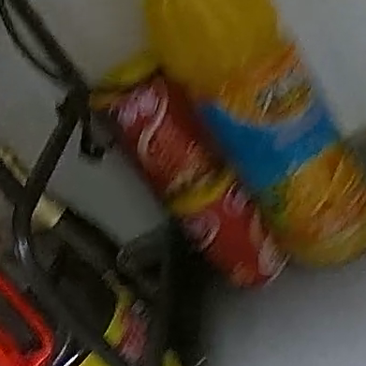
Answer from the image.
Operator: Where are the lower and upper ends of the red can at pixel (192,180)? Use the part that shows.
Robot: (264,284) and (122,76)
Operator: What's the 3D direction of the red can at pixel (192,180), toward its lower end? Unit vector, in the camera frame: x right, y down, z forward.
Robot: (0.55, 0.78, 0.31)
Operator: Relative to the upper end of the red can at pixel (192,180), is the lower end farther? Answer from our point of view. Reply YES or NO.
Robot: YES
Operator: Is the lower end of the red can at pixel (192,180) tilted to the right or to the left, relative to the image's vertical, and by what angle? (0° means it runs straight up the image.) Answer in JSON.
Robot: {"direction": "right", "degrees": 34}
